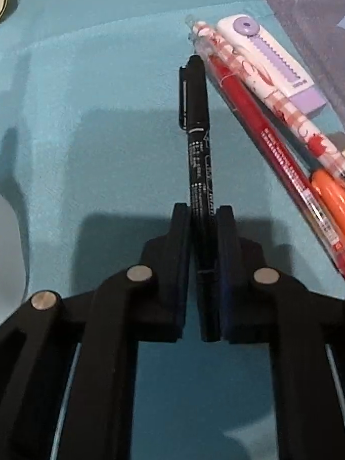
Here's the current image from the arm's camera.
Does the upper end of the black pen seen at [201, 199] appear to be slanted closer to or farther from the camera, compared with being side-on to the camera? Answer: Farther.
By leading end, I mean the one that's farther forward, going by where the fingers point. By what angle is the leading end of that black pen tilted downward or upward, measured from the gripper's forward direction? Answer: 46 degrees up.
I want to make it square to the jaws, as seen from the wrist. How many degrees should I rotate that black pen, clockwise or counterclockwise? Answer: Turn it 7 degrees CW.
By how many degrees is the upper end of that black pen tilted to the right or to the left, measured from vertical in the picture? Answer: 5 degrees left.
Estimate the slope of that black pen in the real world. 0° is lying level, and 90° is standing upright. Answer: 1 degree.
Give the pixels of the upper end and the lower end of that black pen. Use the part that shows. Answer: [190, 55] and [213, 341]
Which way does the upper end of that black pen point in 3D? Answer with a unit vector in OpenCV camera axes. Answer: (-0.04, -0.98, 0.21)
